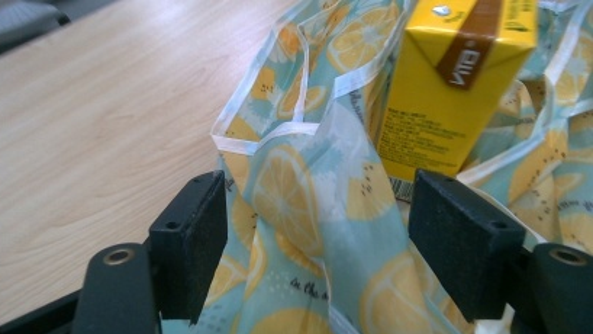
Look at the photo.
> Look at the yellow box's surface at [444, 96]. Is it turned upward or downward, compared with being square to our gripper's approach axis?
Down.
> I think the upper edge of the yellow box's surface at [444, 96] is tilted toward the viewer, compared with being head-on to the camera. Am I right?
Yes.
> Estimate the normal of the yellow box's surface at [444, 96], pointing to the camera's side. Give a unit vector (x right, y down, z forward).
(-0.33, 0.74, -0.58)
